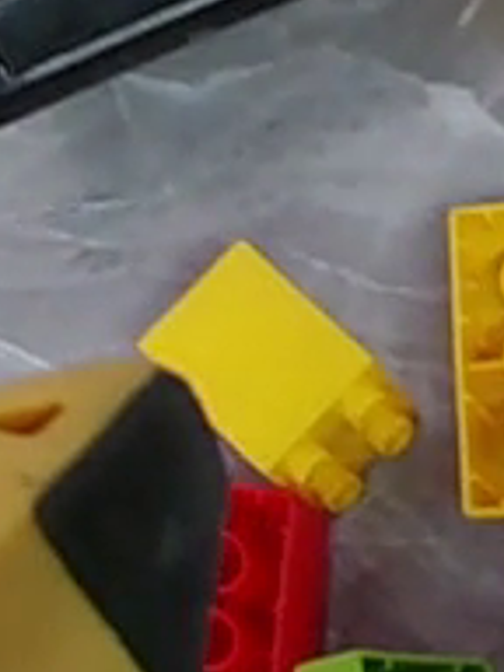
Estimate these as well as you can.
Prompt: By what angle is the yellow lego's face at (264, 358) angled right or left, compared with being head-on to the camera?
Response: 21° left

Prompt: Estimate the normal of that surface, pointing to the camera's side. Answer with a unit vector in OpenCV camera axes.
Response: [-0.34, -0.35, -0.87]

